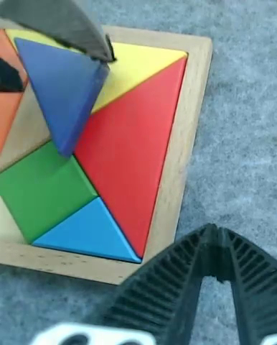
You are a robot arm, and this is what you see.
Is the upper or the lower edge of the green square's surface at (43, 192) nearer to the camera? lower
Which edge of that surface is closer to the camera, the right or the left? right
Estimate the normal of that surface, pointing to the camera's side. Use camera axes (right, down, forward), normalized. [-0.31, -0.24, -0.92]
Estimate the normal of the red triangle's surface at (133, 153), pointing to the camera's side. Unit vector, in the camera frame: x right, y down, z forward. [-0.29, -0.24, -0.93]
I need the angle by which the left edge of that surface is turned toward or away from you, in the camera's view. away by 18°
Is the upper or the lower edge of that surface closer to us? lower
